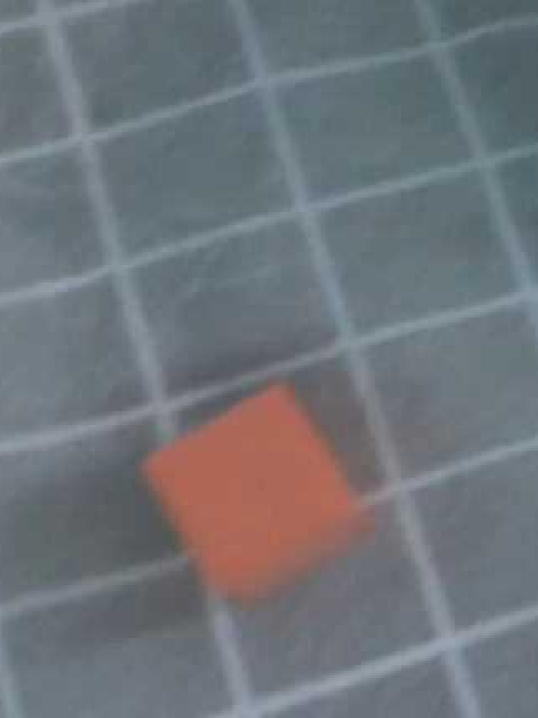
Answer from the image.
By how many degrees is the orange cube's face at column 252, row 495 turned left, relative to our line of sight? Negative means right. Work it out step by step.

Normal (right, down, forward): x=-0.14, y=-0.25, z=-0.96
Result: 9

